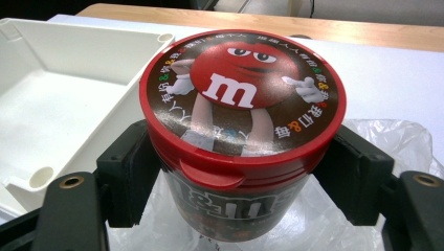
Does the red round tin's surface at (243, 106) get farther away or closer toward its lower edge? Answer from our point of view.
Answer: closer
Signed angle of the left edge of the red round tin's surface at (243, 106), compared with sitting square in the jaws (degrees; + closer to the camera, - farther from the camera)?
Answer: 0
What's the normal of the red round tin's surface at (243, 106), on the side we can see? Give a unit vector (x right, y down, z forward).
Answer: x=0.01, y=-0.59, z=-0.81
